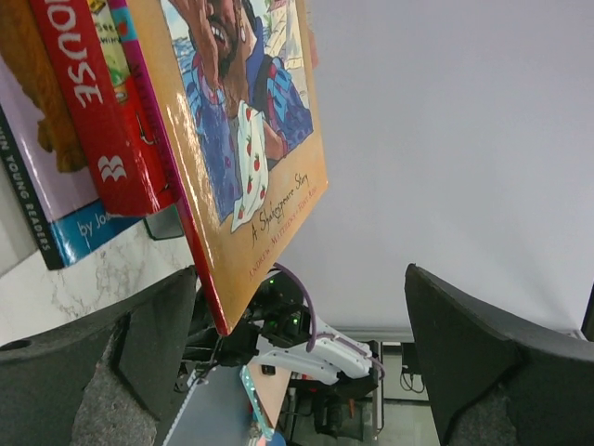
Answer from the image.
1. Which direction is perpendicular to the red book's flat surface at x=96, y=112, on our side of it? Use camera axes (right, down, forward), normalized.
(-0.16, 0.41, -0.90)
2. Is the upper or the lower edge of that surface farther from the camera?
the lower edge
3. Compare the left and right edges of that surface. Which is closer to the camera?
the right edge
